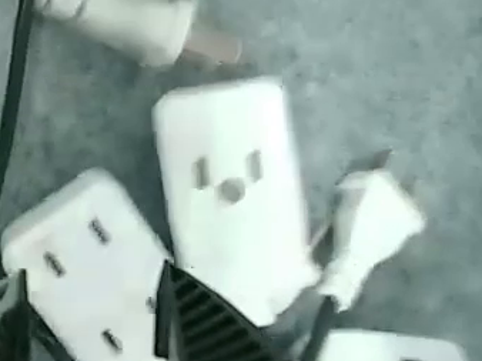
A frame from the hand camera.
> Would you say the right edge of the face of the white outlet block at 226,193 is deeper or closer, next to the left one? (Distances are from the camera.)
Deeper.
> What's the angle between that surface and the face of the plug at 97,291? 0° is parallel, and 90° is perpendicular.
6°.
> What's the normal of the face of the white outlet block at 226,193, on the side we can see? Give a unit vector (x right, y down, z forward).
(0.46, -0.03, -0.89)
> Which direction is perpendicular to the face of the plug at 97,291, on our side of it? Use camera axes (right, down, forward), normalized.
(0.41, 0.07, -0.91)
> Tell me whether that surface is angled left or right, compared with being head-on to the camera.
Right.
